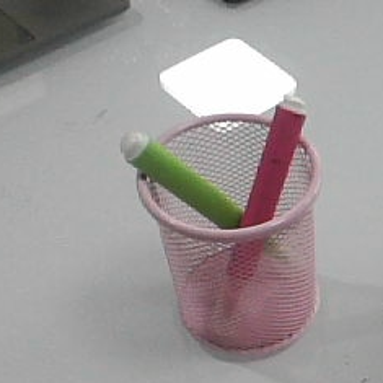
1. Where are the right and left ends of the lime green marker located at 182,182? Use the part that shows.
239,223 and 122,138
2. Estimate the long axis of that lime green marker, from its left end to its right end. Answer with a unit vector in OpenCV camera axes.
x=0.69, y=0.50, z=0.53
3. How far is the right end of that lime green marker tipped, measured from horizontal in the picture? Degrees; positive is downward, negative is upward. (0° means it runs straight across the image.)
36
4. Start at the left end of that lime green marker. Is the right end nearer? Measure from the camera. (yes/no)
no
